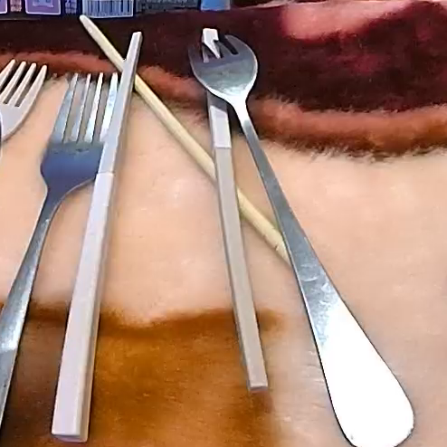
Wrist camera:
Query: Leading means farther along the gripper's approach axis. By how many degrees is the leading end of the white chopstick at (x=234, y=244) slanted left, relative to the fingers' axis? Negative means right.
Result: 5
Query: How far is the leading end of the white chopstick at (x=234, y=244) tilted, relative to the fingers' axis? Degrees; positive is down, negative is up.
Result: -1
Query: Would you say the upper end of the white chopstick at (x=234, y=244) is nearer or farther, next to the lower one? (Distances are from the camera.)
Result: farther
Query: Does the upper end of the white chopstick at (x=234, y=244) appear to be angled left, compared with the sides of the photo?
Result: yes
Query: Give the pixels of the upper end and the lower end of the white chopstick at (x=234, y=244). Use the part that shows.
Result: (x=213, y=93) and (x=257, y=391)
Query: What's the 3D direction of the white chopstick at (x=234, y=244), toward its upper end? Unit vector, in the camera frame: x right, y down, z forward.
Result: (-0.09, -0.71, 0.70)
